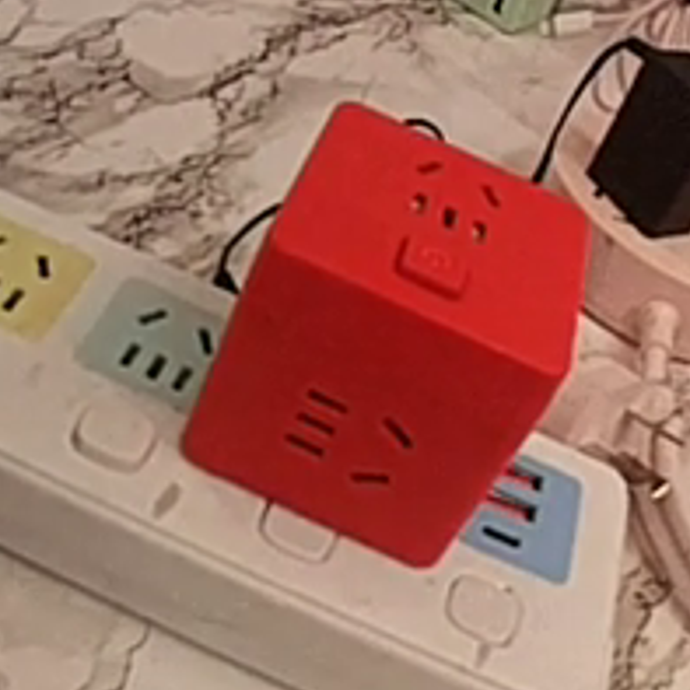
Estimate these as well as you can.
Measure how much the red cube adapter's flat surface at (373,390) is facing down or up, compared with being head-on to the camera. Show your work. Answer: Normal (right, down, forward): (-0.24, 0.58, -0.78)
Result: 39° down
